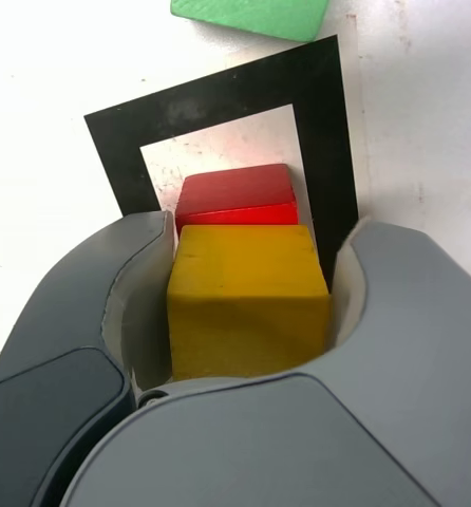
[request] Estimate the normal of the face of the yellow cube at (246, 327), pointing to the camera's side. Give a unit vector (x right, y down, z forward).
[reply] [0.02, 0.42, -0.91]
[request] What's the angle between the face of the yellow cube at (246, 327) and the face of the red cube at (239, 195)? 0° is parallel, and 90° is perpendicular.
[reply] 84 deg
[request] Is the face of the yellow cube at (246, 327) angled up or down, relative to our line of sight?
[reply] down
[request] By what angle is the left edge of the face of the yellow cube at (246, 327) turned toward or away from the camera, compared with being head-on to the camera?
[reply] toward the camera by 3 deg
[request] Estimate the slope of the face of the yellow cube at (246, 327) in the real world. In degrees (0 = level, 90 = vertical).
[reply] 5 deg
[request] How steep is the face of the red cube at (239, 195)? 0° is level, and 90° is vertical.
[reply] 89 deg
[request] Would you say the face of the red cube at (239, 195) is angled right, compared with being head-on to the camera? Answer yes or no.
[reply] no
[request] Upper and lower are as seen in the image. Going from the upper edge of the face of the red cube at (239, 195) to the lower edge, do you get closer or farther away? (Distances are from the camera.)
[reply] closer
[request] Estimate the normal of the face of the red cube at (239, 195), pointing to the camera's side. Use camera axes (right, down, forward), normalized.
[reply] [-0.09, -0.85, -0.51]
